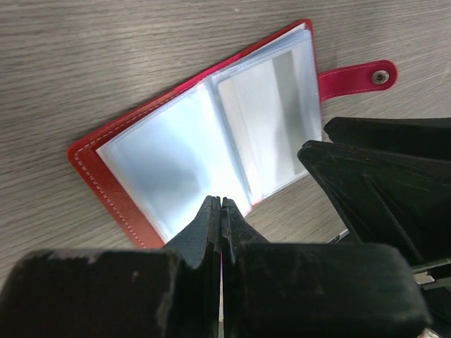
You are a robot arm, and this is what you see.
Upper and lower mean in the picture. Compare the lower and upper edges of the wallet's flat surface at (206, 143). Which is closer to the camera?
the upper edge
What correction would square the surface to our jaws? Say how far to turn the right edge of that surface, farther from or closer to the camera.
turn it 32 deg closer to the camera
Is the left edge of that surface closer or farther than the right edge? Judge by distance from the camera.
closer
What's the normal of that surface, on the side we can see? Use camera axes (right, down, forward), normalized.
(0.54, 0.33, -0.77)
